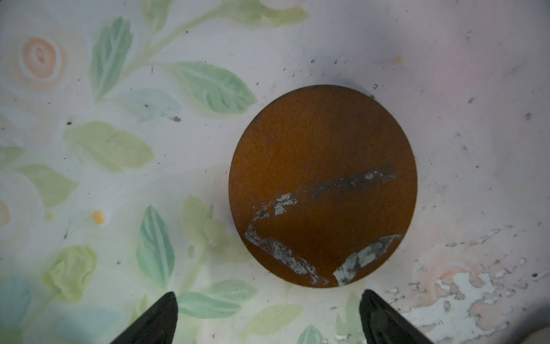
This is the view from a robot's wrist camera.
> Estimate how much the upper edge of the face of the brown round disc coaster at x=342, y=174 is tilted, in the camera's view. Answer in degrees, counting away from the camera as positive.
1
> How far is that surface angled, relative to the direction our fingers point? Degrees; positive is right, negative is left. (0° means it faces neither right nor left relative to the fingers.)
2
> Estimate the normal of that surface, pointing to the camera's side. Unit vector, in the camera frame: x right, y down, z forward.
x=0.06, y=-0.02, z=-1.00
